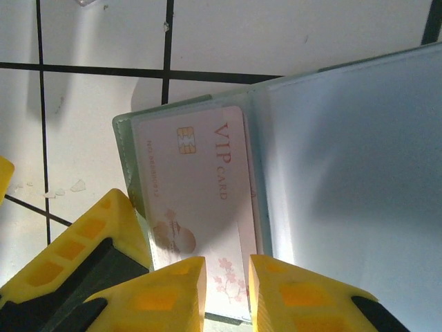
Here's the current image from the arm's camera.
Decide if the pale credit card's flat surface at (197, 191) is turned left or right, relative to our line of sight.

left

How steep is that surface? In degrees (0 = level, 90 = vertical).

0 deg

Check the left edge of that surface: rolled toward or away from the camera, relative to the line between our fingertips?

away

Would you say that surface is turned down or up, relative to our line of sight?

down

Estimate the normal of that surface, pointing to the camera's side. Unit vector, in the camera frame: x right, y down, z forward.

x=-0.45, y=0.14, z=-0.88

